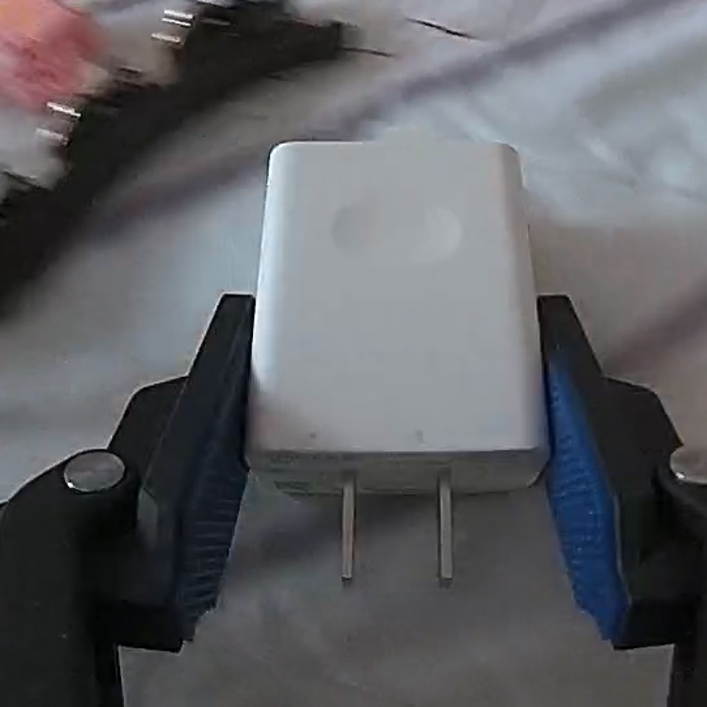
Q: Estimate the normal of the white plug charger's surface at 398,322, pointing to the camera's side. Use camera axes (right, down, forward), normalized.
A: [-0.03, -0.38, -0.92]
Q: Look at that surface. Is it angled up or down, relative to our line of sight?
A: up
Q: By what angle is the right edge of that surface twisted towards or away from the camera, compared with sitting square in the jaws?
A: 0 degrees
